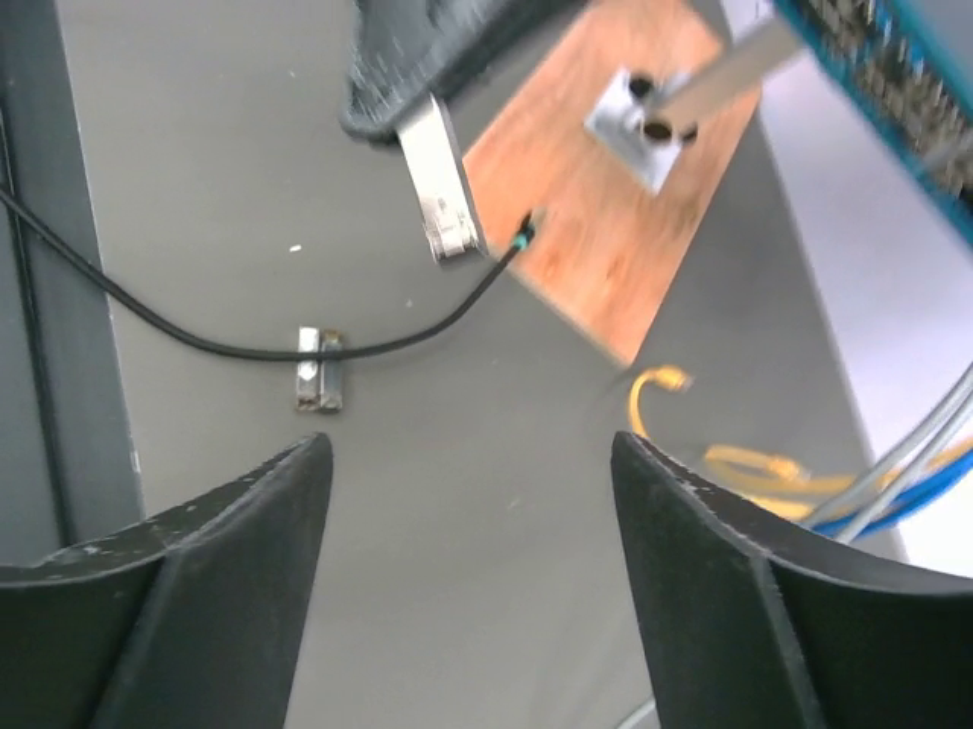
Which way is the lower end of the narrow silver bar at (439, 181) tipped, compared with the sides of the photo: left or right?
right
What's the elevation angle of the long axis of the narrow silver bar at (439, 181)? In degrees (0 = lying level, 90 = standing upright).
5°
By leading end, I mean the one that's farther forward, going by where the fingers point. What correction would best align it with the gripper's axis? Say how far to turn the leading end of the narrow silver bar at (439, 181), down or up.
turn it down by 41°
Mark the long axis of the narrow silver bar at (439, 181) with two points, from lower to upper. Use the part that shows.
(461, 256) and (416, 100)
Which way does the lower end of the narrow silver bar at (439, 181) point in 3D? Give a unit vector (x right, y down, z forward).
[0.28, 0.96, 0.01]
